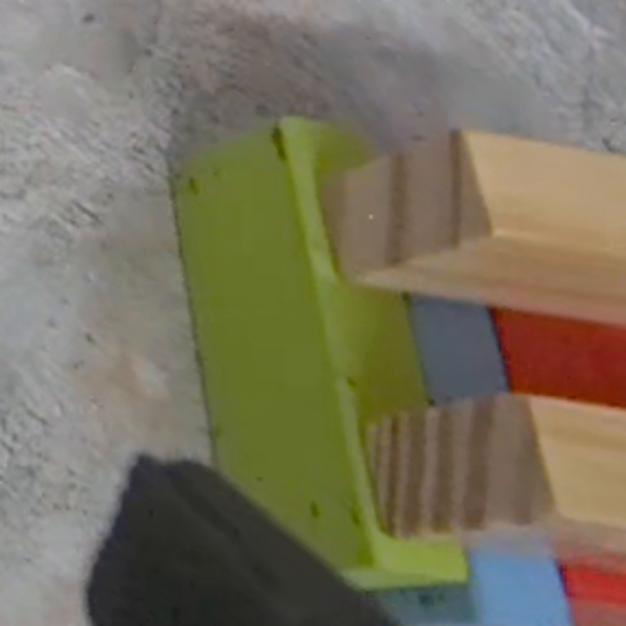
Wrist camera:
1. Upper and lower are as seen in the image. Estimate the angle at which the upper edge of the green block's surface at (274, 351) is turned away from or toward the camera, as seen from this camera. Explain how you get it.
Normal (right, down, forward): (-0.76, -0.08, -0.65)
Result: Away by 7°
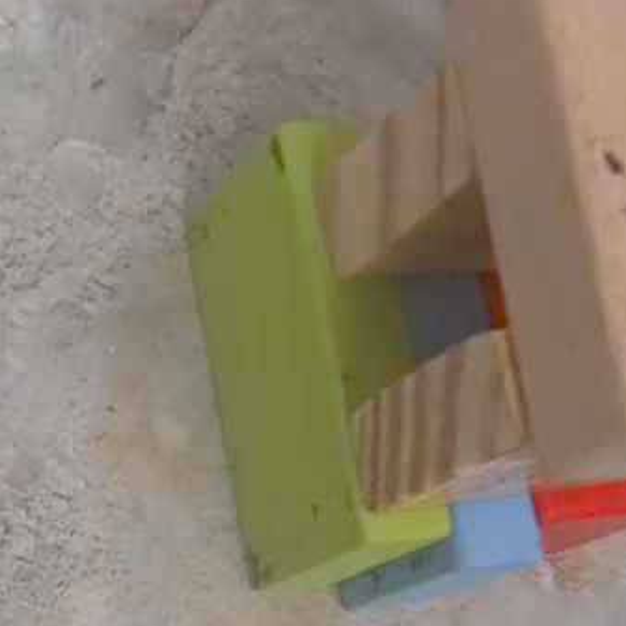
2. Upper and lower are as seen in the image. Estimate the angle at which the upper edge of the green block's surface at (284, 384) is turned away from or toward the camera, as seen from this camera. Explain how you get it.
Normal (right, down, forward): (-0.81, 0.00, -0.59)
Result: Toward by 2°
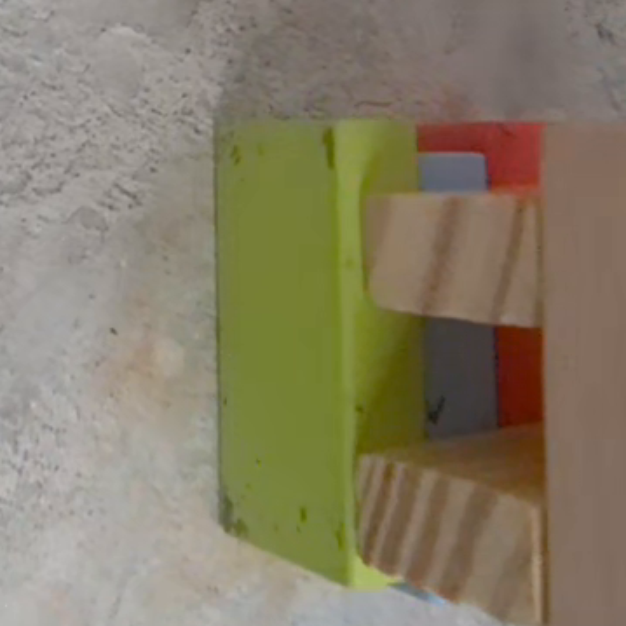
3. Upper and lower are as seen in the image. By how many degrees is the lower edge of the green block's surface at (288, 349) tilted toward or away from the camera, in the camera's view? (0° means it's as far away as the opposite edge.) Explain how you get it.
Normal (right, down, forward): (-0.75, 0.07, -0.66)
Result: Away by 7°
